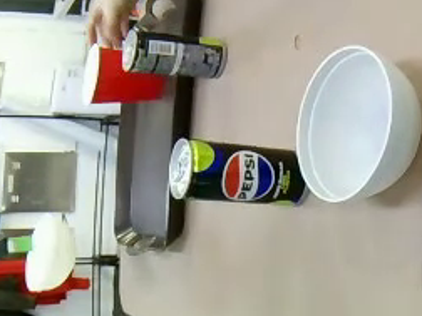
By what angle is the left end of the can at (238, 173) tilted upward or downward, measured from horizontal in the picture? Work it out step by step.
Ends: left (170, 169); right (307, 180)
Result: Up by 4°

